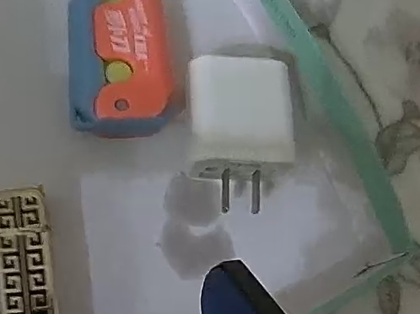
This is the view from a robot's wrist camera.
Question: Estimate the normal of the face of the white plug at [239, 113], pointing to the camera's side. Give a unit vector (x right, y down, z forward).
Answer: [0.21, -0.30, -0.93]

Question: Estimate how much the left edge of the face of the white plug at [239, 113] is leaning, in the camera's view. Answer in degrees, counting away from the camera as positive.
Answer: -16

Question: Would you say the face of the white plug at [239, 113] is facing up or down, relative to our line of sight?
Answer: up

